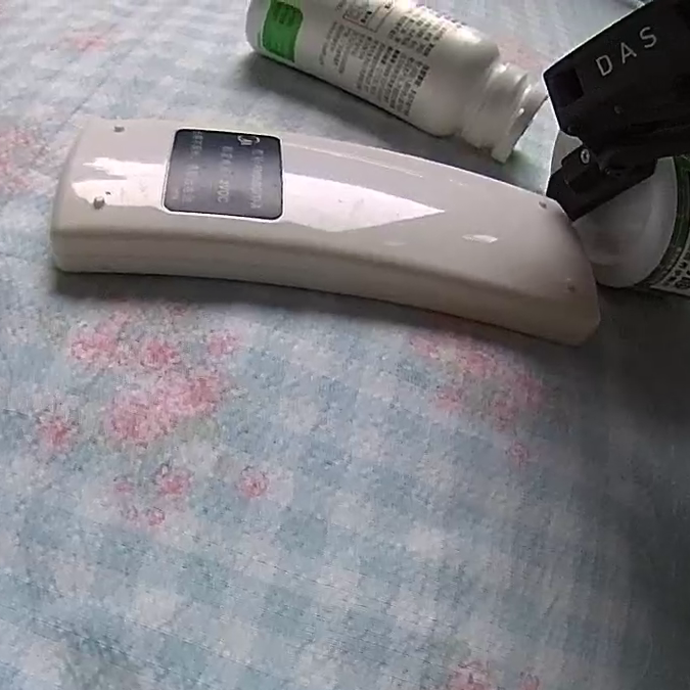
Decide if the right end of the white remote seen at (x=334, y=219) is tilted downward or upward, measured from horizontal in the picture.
downward

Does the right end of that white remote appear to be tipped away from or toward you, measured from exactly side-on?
away from me

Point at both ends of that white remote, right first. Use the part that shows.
(x=605, y=294) and (x=53, y=199)

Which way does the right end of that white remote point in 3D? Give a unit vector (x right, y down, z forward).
x=0.96, y=0.14, z=0.23

